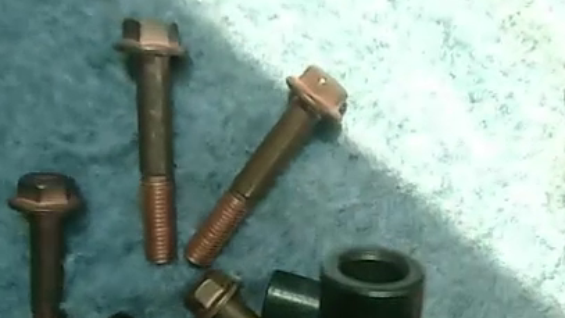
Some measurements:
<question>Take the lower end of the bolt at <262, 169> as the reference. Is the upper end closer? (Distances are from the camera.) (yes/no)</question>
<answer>Yes</answer>
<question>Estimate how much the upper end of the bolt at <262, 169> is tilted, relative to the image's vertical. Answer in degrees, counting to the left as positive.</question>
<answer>-37</answer>
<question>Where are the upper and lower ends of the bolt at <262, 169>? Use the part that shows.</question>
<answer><330, 77> and <192, 264></answer>
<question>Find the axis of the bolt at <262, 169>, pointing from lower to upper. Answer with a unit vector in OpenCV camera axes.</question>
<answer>x=0.57, y=-0.77, z=-0.27</answer>
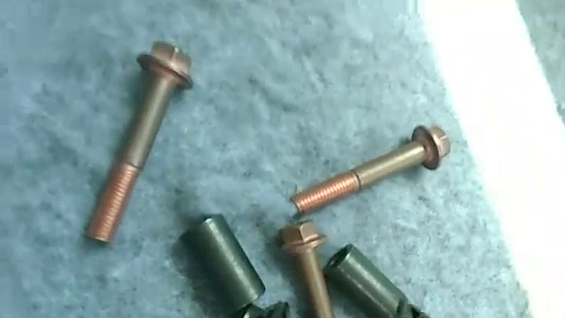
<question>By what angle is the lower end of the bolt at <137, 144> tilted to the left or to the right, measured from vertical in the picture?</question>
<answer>Left by 22 degrees</answer>
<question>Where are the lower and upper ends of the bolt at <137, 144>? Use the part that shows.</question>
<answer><97, 239> and <176, 47></answer>
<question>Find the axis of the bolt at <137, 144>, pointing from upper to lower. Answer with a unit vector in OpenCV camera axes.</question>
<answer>x=-0.36, y=0.91, z=-0.20</answer>
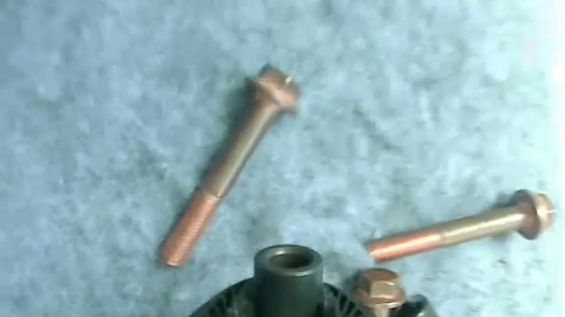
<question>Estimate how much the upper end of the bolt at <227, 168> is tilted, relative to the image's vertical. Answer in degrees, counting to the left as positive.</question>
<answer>-33</answer>
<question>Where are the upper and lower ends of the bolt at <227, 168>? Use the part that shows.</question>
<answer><287, 75> and <165, 262></answer>
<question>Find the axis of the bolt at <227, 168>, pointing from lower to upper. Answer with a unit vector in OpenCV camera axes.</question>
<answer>x=0.56, y=-0.83, z=-0.06</answer>
